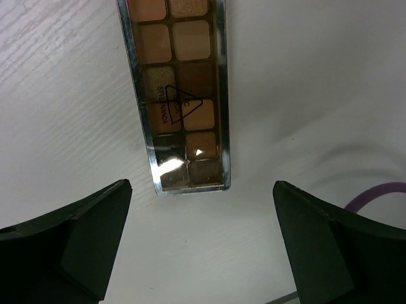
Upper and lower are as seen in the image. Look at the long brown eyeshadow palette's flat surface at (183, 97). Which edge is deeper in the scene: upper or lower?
lower
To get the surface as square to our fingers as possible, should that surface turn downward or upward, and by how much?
turn it 20 deg down
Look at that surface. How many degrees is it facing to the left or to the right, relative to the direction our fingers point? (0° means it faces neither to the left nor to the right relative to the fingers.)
3 deg right
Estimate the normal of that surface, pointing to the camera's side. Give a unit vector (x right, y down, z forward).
x=0.05, y=0.48, z=-0.87
